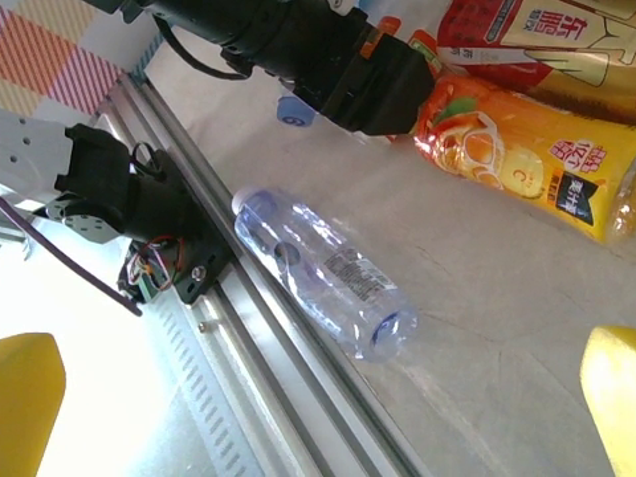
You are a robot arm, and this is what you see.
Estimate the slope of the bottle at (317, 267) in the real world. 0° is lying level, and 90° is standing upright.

2°

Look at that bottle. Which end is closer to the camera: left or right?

right

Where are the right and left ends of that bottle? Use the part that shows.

(399, 349) and (239, 190)

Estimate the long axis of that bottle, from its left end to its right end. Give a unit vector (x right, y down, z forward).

[0.56, 0.51, -0.65]

